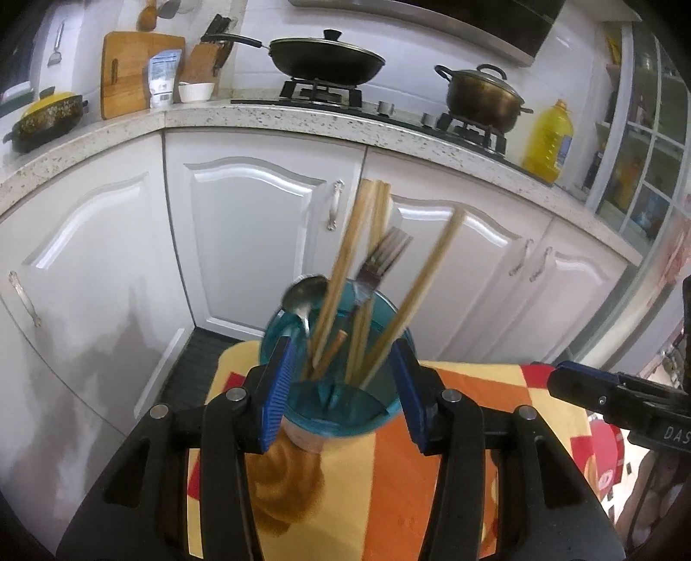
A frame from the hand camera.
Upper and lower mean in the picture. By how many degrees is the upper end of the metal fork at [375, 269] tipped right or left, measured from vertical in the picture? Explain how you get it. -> Ends: upper [400, 229]; lower [349, 309]
Result: 32° right
